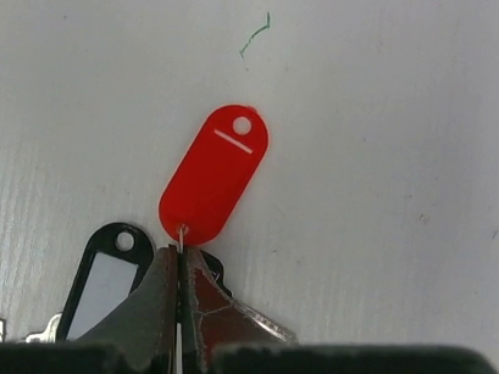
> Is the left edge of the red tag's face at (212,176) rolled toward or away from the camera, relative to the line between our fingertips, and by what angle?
3° toward
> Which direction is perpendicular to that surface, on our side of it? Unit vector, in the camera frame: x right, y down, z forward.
x=0.19, y=-0.04, z=-0.98
